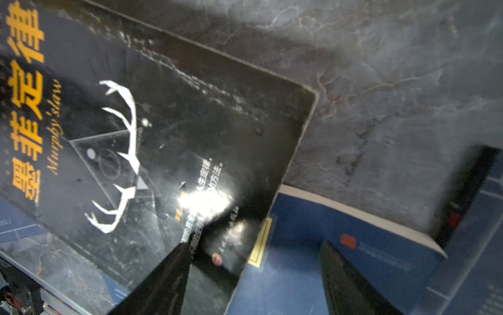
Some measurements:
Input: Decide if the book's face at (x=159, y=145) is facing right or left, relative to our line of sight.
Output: left
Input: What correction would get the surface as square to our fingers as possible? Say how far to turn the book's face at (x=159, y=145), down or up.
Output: turn it down by 16 degrees
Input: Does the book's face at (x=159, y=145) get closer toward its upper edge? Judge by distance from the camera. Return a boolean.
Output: true
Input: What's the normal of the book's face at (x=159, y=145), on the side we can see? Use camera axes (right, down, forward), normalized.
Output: [-0.29, 0.21, -0.93]
